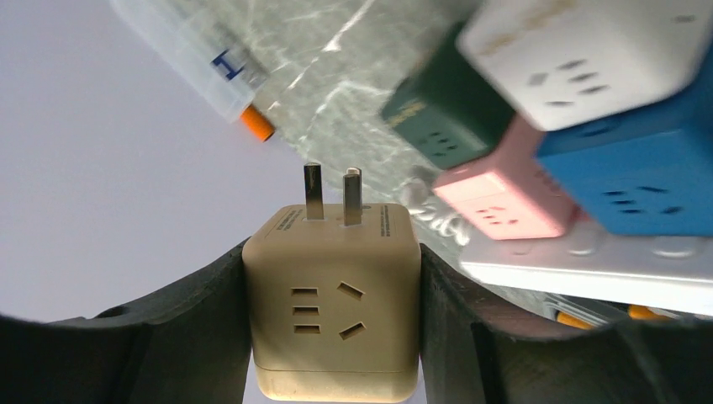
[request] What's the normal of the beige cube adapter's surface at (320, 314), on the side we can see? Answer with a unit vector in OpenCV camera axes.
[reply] (-0.08, 0.23, -0.97)
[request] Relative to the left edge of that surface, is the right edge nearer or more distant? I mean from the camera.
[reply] nearer
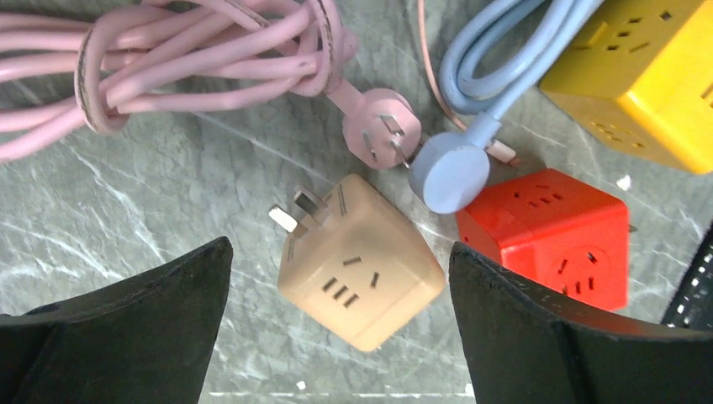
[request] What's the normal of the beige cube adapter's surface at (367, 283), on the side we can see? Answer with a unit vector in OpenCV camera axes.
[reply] (0.09, 0.36, -0.93)
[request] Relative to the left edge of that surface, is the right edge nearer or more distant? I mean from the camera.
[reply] more distant
